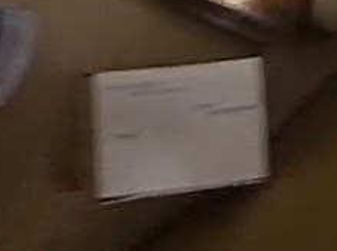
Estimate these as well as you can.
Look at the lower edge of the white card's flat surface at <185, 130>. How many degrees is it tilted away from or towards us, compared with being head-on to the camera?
away by 2 degrees
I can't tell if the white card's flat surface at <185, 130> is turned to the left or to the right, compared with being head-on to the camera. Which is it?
right
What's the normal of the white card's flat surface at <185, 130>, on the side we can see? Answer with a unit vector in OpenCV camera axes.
(0.20, 0.04, -0.98)
